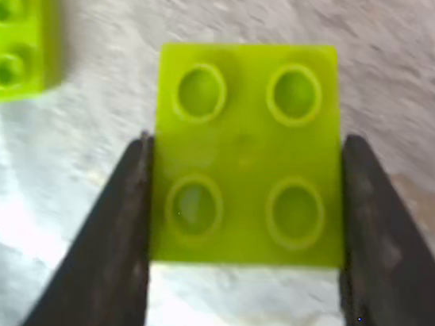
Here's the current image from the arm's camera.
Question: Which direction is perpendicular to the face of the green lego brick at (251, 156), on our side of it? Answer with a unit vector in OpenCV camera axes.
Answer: (-0.12, 0.04, -0.99)

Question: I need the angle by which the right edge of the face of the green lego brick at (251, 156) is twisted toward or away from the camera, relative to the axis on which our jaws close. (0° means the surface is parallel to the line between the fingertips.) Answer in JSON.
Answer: {"direction": "toward", "degrees": 5}

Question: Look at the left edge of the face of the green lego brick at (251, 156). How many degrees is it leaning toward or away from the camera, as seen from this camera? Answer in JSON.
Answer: {"direction": "away", "degrees": 4}

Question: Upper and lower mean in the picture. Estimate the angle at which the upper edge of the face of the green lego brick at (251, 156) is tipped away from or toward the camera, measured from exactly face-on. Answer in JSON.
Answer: {"direction": "toward", "degrees": 2}

